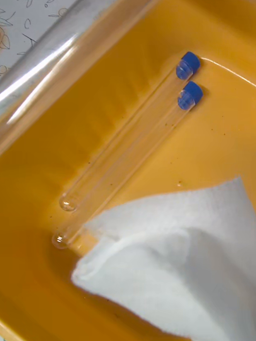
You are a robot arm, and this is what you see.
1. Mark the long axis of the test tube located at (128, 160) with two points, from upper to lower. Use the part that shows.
(197, 85) and (53, 244)
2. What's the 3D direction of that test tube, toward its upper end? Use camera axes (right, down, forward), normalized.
(0.67, -0.73, 0.08)
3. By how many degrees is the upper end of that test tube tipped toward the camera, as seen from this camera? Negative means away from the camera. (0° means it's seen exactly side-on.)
-7
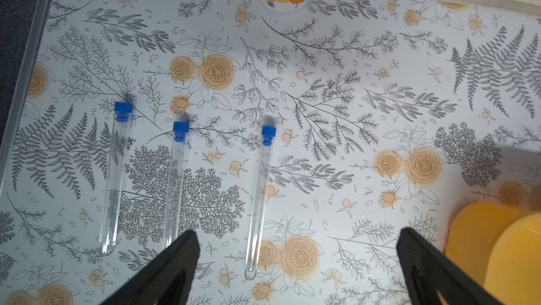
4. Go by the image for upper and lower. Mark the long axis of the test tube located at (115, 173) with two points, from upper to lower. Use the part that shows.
(123, 102) and (105, 255)
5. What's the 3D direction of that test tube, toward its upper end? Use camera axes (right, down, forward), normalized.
(0.12, -0.98, -0.16)
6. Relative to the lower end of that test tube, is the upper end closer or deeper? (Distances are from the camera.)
Closer.
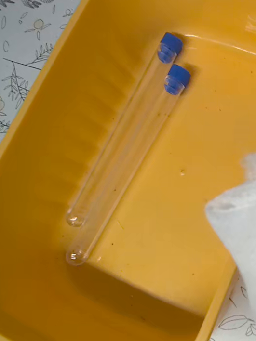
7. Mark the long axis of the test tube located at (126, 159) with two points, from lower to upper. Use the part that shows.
(72, 264) and (176, 63)
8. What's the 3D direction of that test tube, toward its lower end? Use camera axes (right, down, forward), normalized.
(-0.45, 0.89, -0.01)
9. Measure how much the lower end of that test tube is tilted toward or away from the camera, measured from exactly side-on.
2 degrees toward.
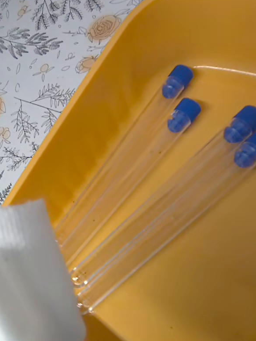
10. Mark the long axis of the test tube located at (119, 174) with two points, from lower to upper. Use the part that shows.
(55, 253) and (200, 75)
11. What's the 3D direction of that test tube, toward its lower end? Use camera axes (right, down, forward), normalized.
(-0.61, 0.75, -0.24)
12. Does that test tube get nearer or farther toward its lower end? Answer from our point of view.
Nearer.
